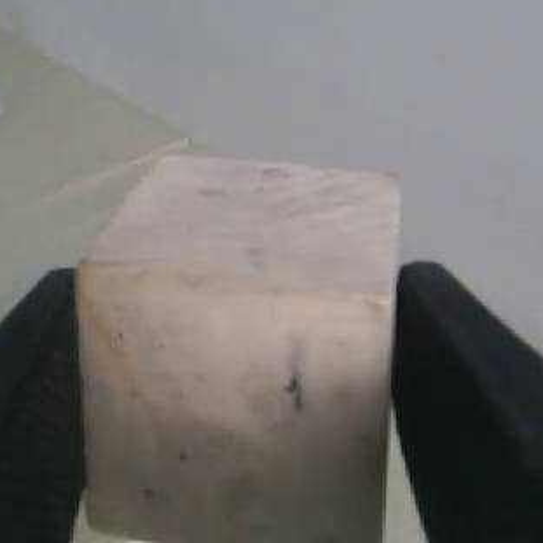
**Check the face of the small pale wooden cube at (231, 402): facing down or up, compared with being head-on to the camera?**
Down.

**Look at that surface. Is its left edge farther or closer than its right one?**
Farther.

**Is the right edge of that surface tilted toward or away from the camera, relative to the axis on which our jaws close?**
Toward the camera.

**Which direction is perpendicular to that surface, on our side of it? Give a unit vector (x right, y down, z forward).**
(-0.14, 0.44, -0.89)

